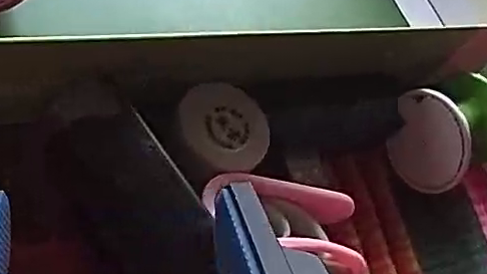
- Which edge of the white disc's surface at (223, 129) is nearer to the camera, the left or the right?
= left
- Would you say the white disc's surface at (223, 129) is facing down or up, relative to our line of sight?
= up
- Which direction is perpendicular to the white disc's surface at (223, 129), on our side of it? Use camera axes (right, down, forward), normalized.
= x=0.43, y=-0.43, z=-0.79
